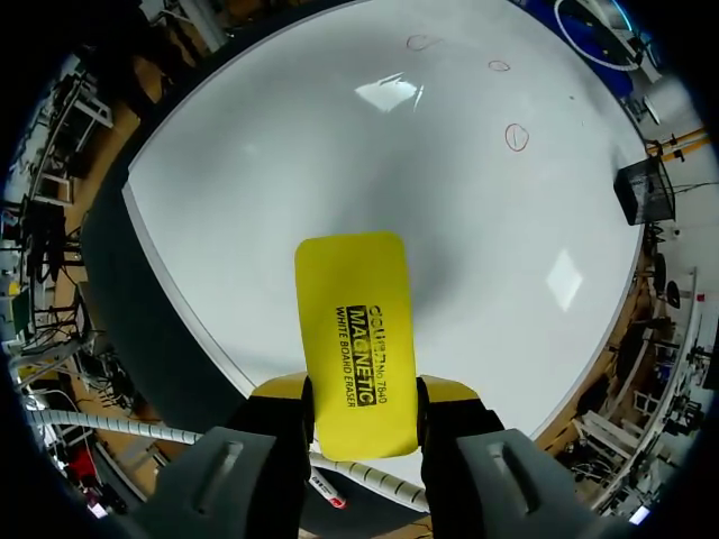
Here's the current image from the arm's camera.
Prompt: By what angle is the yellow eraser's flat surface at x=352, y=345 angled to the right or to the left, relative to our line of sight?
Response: 3° to the left

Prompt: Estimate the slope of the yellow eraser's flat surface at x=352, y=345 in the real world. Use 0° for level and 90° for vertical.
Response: 10°

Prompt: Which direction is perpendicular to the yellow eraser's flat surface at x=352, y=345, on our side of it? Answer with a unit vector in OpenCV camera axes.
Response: x=-0.02, y=-0.19, z=-0.98

